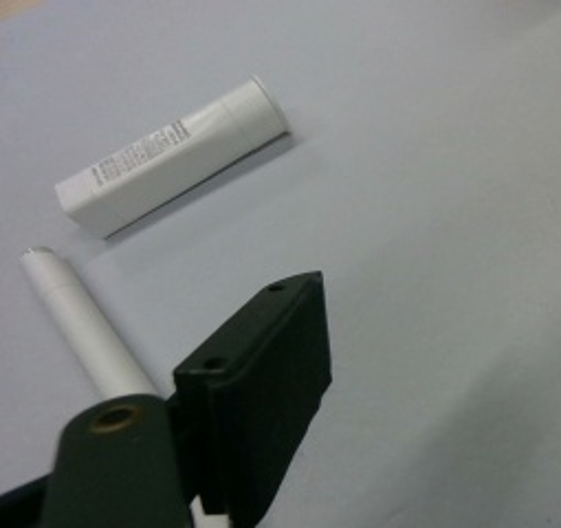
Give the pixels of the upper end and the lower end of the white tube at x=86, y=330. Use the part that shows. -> x=31, y=250 and x=136, y=403
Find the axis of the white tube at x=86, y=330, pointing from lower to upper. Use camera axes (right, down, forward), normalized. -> (-0.54, -0.57, 0.62)
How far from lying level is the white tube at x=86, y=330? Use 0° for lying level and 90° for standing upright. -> 2°
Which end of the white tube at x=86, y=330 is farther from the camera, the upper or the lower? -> the upper end
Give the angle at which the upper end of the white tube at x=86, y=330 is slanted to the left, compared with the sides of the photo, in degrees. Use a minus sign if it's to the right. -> 35
